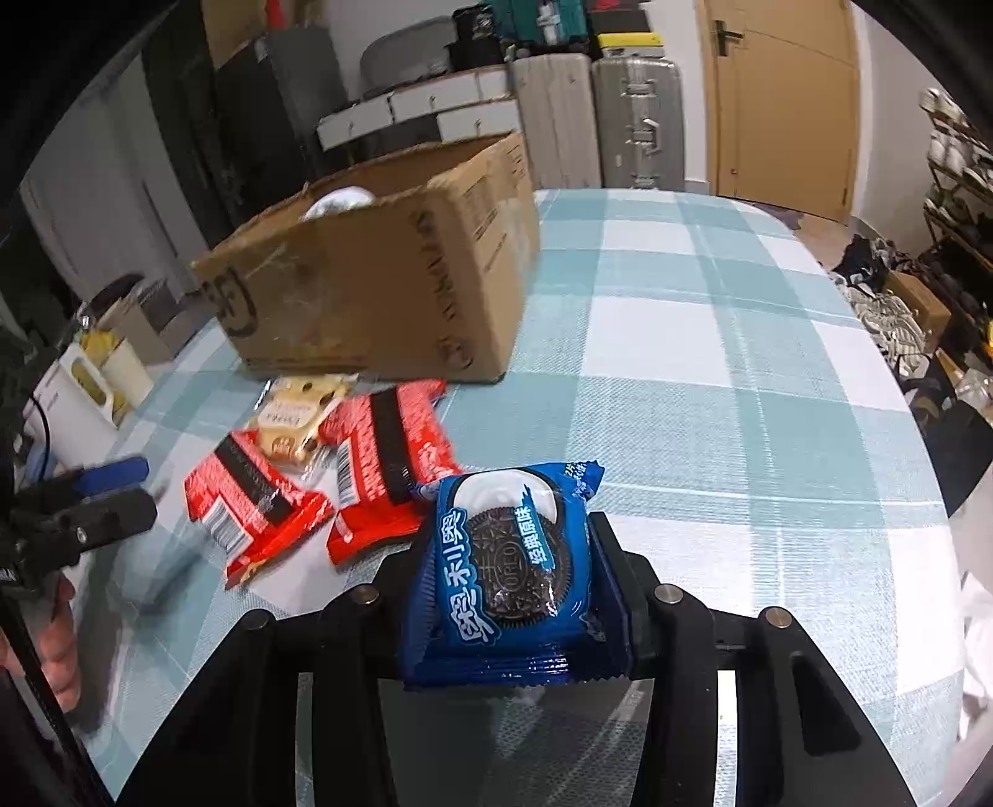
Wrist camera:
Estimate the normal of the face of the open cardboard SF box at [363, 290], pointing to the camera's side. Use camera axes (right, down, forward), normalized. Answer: x=-0.26, y=0.73, z=-0.64
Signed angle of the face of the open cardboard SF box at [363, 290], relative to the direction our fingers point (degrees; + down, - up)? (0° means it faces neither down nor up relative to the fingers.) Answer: 38
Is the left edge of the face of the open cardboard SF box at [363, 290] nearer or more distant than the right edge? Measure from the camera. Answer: more distant
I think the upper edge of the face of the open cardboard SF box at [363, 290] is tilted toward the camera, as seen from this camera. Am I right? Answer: yep
